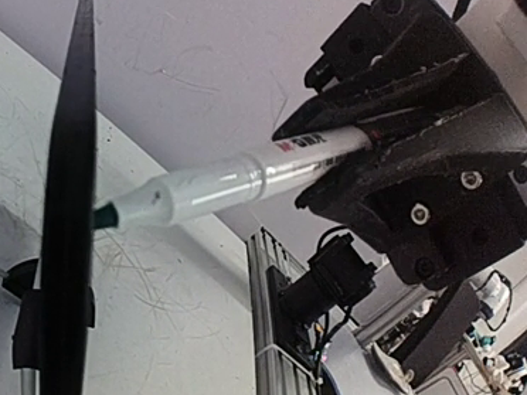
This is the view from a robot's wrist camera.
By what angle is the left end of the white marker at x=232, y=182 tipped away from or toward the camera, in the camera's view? 48° toward the camera.
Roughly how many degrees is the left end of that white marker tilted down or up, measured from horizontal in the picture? 18° down.
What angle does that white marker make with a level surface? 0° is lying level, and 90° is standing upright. 29°.
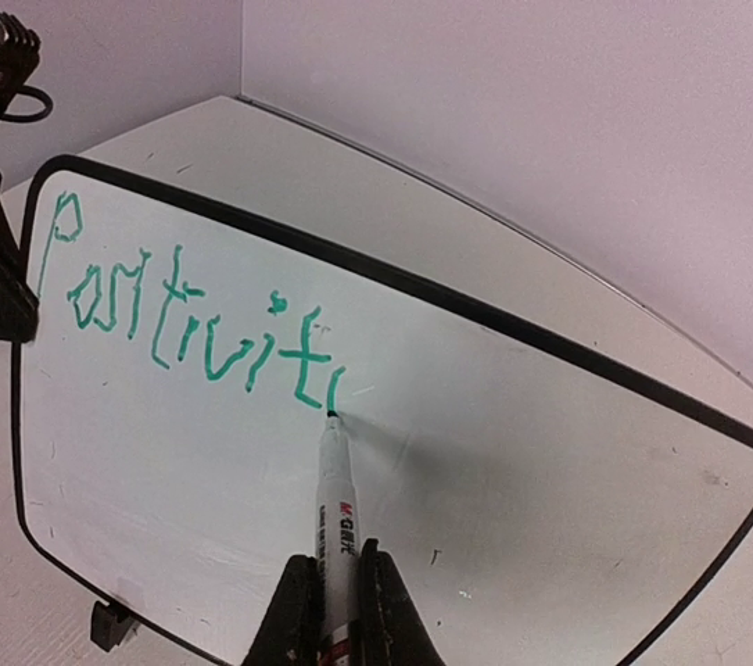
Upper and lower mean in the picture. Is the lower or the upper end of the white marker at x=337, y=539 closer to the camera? The lower end.
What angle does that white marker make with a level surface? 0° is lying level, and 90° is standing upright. 33°.
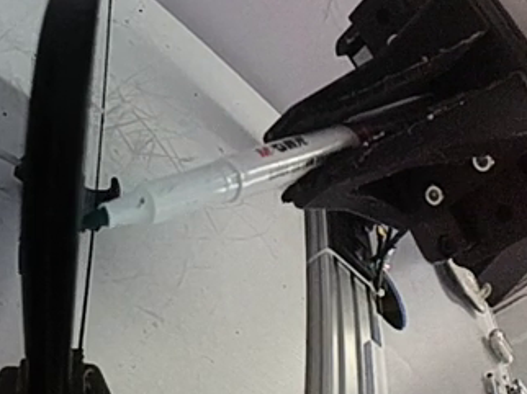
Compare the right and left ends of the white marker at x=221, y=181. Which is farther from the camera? The right end.
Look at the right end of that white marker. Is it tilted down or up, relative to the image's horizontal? Up.
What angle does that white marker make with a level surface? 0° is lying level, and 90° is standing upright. 29°.
